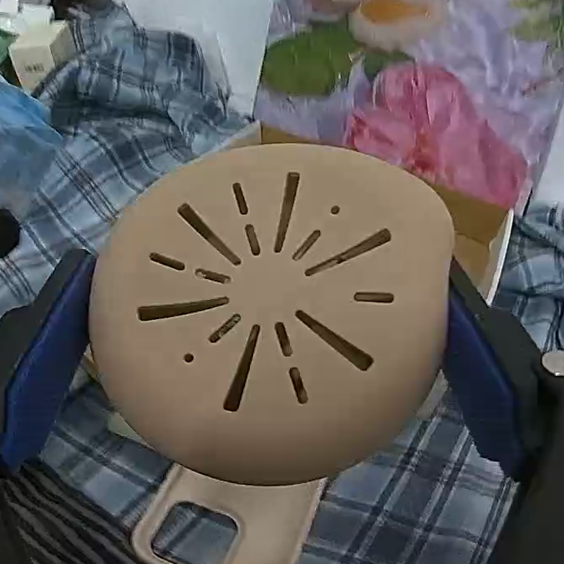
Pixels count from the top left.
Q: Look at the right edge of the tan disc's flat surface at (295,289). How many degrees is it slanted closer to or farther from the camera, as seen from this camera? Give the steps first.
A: Normal (right, down, forward): (-0.14, -0.40, -0.90)
Result: 7 degrees closer to the camera
